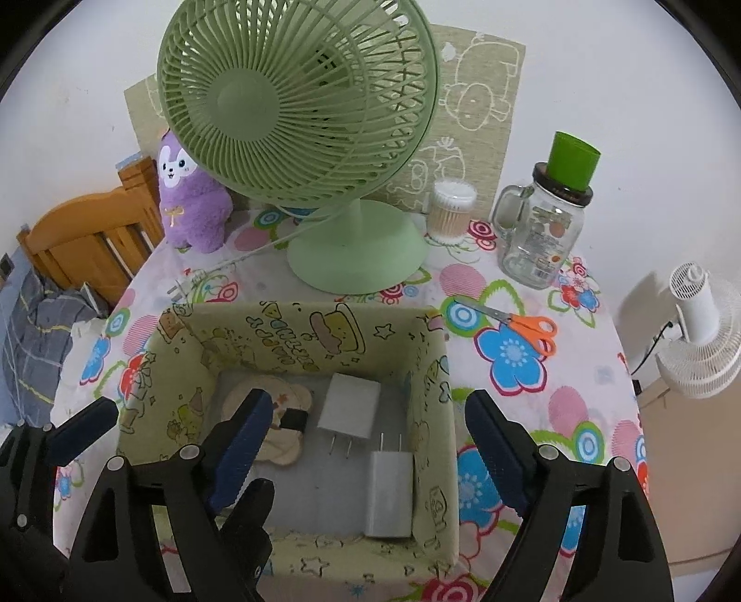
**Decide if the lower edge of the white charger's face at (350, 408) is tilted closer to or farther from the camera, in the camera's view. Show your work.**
Normal (right, down, forward): [0.04, -0.65, -0.76]
Result: Closer

